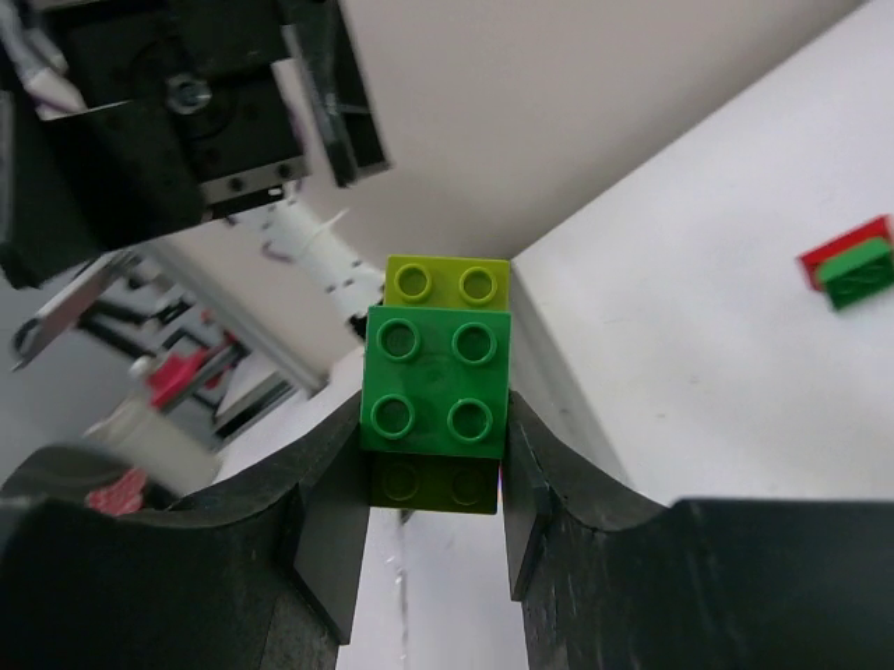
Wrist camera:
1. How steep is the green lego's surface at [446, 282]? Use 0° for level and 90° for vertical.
54 degrees
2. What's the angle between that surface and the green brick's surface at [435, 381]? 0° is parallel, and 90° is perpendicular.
5 degrees
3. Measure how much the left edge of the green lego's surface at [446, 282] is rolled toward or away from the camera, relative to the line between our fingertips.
0 degrees
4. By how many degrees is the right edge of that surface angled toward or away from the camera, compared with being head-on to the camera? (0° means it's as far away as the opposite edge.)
2 degrees toward
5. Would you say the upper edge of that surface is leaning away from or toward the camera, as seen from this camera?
Away
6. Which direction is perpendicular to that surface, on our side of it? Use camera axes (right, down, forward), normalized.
[-0.02, -0.21, -0.98]
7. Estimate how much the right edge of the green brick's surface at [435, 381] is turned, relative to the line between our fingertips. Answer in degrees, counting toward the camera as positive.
0
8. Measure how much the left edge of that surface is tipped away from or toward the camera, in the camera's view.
3 degrees away
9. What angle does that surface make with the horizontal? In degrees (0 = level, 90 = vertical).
57 degrees
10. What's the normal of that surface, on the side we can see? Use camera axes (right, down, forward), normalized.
[-0.04, -0.13, -0.99]
